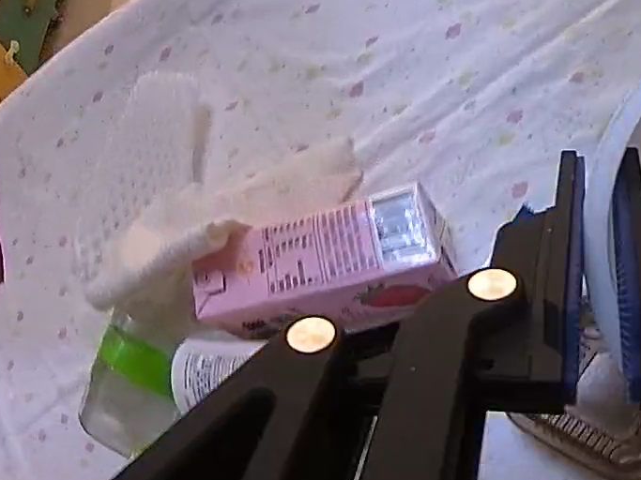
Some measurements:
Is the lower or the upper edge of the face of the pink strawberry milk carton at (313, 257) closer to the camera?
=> lower
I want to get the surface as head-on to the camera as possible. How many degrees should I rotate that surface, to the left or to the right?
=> turn it right by 27°
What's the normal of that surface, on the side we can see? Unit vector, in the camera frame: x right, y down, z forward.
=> x=-0.42, y=-0.31, z=-0.85
